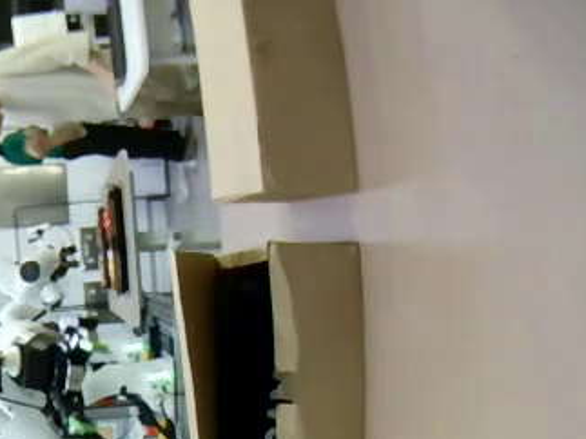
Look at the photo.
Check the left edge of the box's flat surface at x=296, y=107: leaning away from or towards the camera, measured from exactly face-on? towards the camera
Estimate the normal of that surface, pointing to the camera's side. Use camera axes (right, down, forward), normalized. [0.34, -0.02, -0.94]
